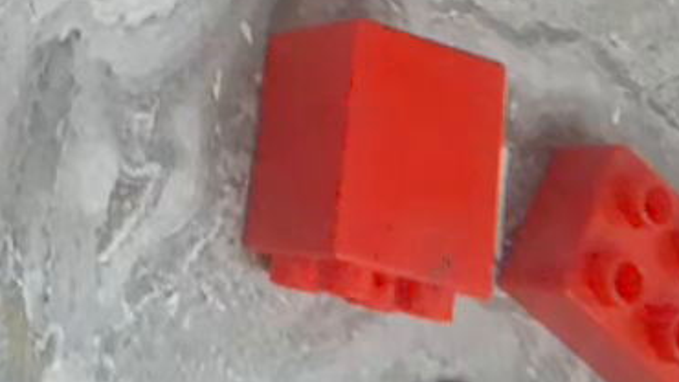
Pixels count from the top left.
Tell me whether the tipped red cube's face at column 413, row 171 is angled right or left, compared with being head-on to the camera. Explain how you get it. Normal (right, down, forward): x=0.53, y=-0.01, z=-0.85
Result: Right
